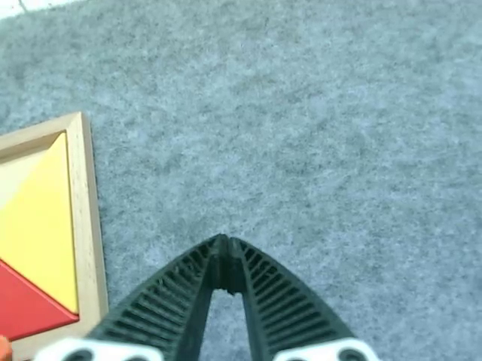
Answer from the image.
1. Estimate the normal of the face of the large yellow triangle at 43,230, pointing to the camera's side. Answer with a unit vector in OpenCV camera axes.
[-0.16, -0.37, -0.92]
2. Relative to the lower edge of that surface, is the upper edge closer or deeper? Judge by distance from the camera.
Deeper
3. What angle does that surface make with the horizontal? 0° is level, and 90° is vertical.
1°
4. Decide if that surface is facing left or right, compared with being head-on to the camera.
Left
